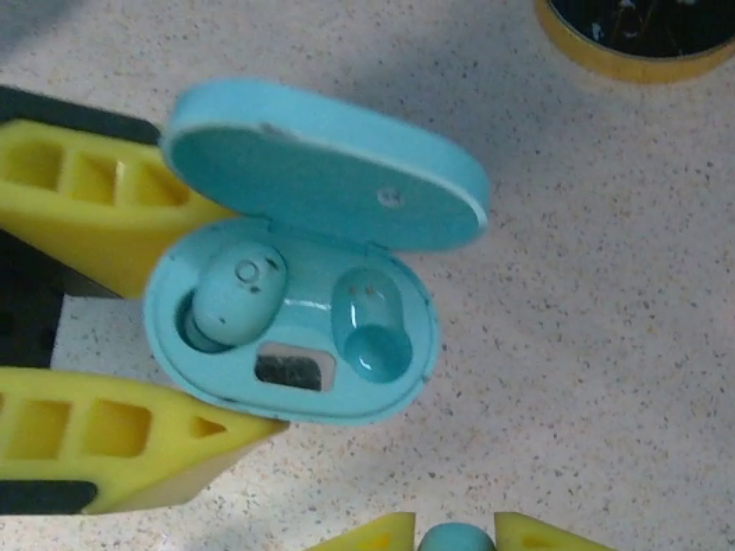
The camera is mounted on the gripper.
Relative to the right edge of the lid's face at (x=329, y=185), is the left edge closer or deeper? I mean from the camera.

Deeper

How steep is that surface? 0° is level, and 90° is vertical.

89°

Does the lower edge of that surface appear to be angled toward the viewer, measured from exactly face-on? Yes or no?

No

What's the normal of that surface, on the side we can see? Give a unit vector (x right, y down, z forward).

(-0.17, 0.94, -0.30)

